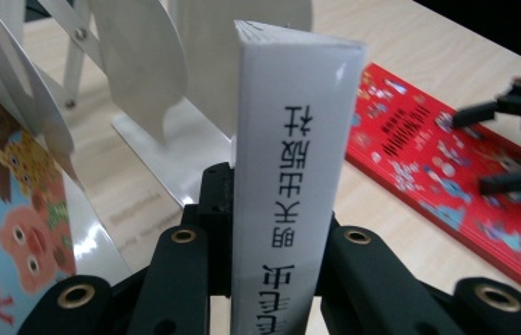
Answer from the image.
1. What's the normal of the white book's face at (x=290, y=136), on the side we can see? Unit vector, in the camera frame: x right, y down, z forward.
[0.11, 0.46, -0.88]
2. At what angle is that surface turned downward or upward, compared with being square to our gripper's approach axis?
Down by 10 degrees.
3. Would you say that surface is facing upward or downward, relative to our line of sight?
Down.
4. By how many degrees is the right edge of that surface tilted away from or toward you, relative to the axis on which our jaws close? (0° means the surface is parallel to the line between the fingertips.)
Away by 1 degree.
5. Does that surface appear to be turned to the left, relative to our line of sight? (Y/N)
N
